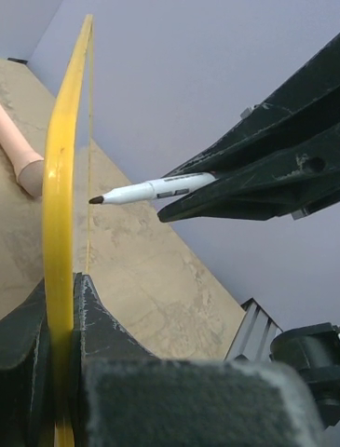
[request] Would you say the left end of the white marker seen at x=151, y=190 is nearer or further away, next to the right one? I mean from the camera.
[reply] nearer
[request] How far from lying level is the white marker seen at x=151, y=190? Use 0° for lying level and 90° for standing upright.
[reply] 18 degrees
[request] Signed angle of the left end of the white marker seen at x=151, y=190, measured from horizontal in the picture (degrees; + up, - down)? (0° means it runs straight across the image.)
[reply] -10
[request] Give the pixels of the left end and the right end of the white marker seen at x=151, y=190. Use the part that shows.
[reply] x=89, y=201 and x=216, y=179
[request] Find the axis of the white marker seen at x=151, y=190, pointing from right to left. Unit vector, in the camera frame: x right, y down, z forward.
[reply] [-0.69, 0.18, -0.70]
